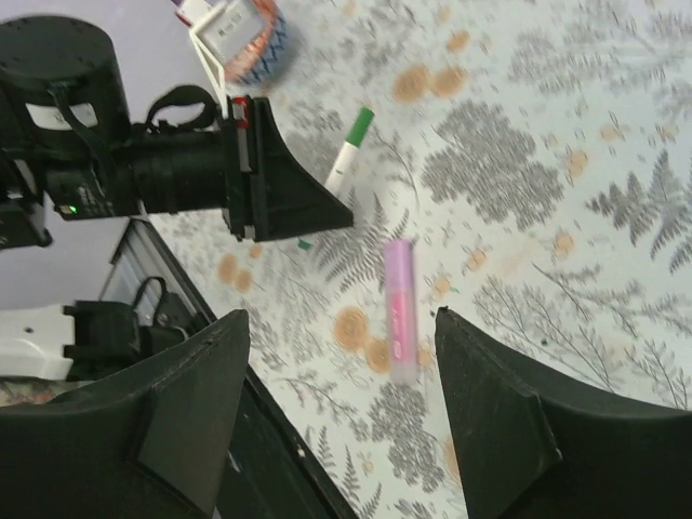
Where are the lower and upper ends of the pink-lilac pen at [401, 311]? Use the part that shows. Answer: [406, 384] and [397, 240]
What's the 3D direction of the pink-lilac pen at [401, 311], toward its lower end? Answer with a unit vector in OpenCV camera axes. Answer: [0.04, 0.97, -0.24]
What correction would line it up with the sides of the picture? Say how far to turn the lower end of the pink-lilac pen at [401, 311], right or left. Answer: turn it left by 4 degrees
